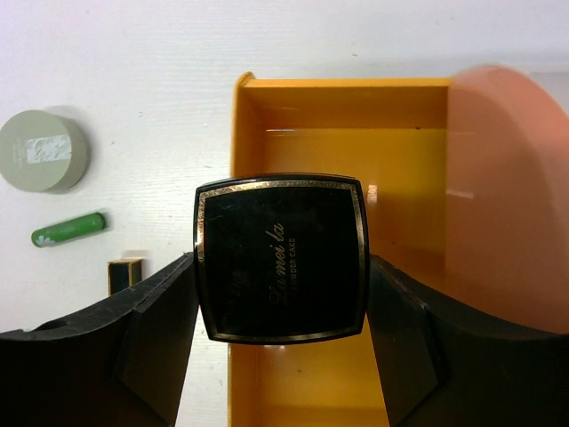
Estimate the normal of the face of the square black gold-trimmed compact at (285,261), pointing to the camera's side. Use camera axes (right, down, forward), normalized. x=-0.01, y=0.12, z=-0.99
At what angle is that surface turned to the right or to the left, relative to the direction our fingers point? 0 degrees
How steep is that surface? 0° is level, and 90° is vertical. 7 degrees
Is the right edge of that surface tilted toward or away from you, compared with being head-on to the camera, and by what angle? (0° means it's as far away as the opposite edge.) 0 degrees
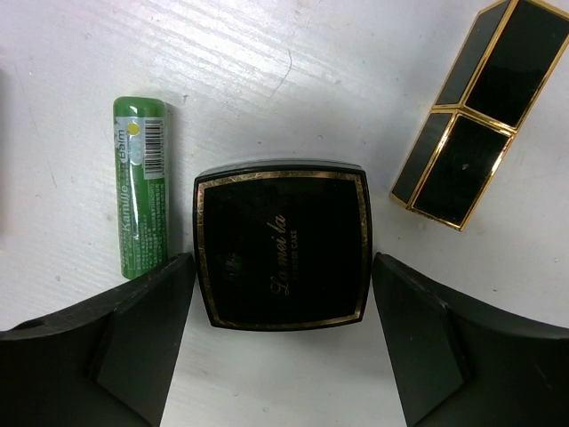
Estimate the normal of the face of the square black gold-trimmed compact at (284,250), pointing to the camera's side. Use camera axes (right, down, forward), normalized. x=0.00, y=0.25, z=-0.97
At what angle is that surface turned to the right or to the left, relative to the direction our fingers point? 1 degree right
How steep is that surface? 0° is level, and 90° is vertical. 2 degrees
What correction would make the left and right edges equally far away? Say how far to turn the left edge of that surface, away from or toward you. 0 degrees
